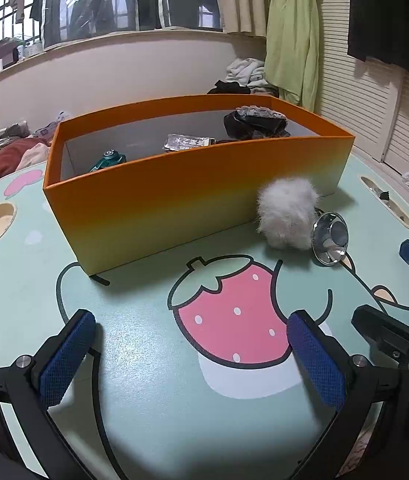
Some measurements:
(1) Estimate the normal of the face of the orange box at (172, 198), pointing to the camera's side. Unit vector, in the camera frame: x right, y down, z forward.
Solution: [0.45, 0.68, -0.57]
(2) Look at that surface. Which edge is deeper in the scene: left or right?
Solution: right
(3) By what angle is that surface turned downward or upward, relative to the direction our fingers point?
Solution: 35° down
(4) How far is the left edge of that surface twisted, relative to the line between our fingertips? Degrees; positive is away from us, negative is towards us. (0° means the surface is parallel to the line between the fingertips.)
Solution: -24
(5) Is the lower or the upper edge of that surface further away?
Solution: lower
